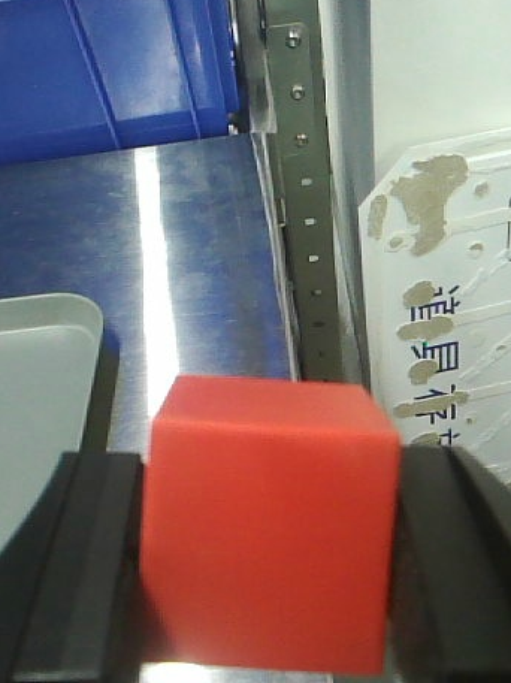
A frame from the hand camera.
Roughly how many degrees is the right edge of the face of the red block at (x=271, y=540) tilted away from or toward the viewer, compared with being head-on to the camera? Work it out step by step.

Normal (right, down, forward): (0.03, 0.18, -0.98)
Result: 3° away from the viewer

